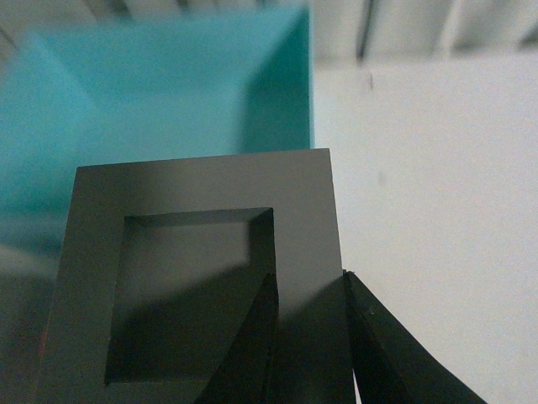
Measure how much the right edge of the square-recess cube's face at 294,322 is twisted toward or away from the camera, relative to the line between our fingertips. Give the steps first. Normal (right, down, forward): x=-0.13, y=-0.38, z=-0.92
Line between the fingertips: x=1.00, y=0.02, z=0.00
Result: 8° toward the camera.
